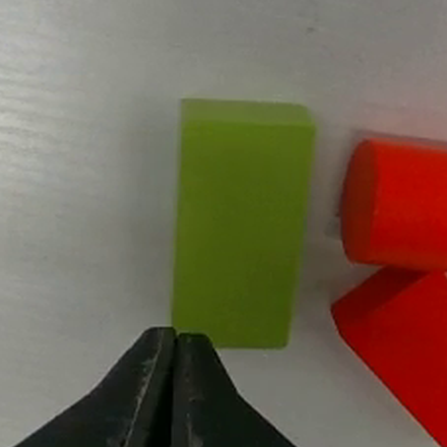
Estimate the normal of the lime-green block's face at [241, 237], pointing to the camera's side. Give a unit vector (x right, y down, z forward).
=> x=0.06, y=0.39, z=-0.92
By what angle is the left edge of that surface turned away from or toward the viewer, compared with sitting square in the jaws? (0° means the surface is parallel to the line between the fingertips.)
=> 3 degrees toward.
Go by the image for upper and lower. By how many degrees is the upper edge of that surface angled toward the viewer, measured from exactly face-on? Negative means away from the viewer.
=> 24
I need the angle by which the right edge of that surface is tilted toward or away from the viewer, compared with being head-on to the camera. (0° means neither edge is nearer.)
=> 5 degrees away.
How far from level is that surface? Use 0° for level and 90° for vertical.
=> 1 degree.
